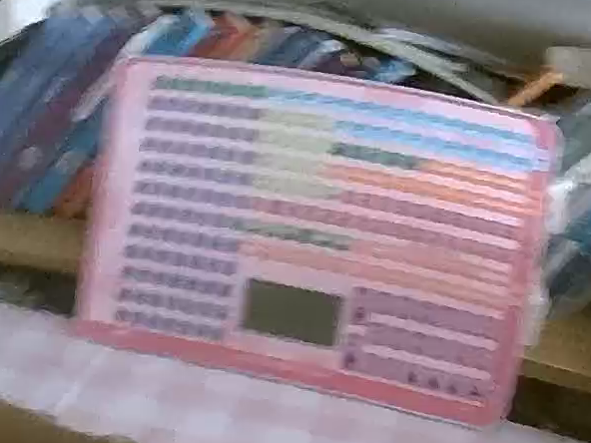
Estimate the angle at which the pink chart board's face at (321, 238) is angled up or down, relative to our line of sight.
Up by 3°
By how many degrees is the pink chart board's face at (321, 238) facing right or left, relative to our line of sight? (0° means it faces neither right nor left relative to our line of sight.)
Left by 7°
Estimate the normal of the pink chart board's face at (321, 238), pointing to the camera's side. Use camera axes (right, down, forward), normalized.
x=-0.16, y=-0.07, z=-0.99
